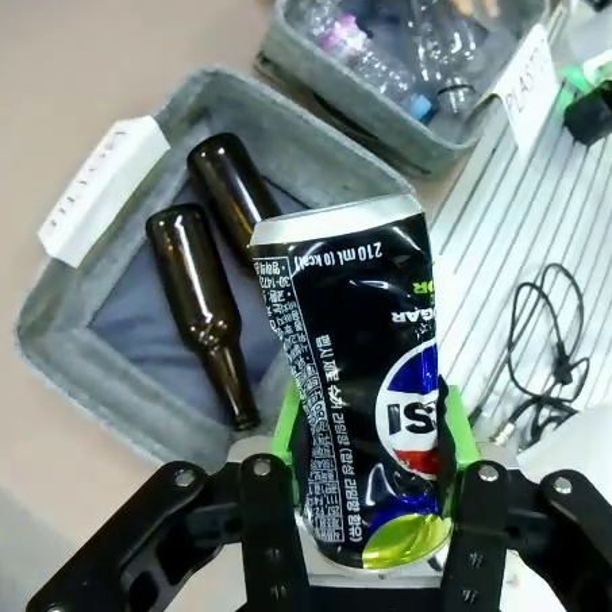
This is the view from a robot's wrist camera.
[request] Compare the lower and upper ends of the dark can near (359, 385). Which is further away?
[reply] lower
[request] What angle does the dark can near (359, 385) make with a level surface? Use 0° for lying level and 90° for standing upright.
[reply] 21°
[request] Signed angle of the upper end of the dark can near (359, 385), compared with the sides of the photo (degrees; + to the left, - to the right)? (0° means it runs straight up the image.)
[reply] 7
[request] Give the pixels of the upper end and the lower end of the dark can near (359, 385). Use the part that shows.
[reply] (337, 202) and (380, 568)
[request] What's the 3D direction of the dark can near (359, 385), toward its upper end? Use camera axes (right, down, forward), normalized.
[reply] (-0.14, -0.93, -0.33)
